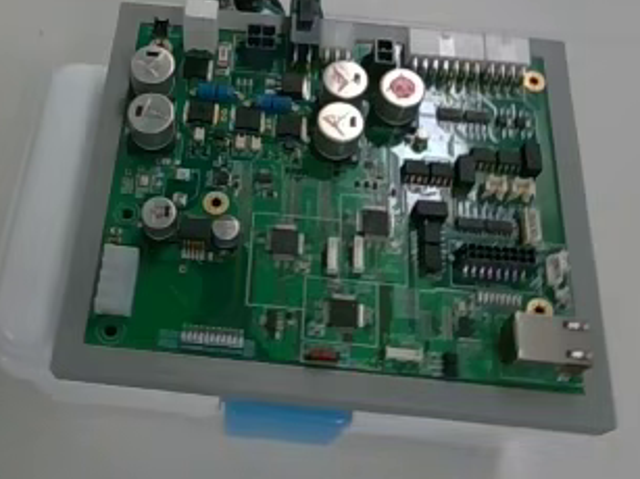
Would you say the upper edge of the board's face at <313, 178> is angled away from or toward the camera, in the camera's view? away
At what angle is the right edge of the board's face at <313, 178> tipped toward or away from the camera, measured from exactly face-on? away by 7°
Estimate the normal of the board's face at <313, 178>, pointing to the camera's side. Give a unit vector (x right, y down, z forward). [0.13, -0.37, -0.92]
